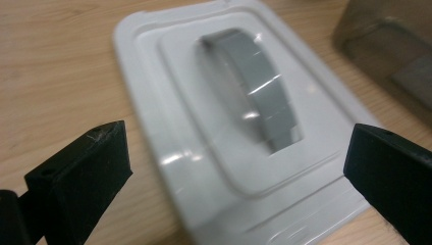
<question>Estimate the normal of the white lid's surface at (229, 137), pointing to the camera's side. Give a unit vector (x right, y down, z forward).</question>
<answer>x=0.10, y=-0.51, z=-0.86</answer>
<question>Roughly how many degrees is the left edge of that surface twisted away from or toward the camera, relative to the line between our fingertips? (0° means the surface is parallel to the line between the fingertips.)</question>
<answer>6° toward</answer>
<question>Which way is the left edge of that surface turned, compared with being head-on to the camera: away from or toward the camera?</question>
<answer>toward</answer>
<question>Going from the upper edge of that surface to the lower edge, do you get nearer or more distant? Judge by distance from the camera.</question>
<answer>nearer</answer>
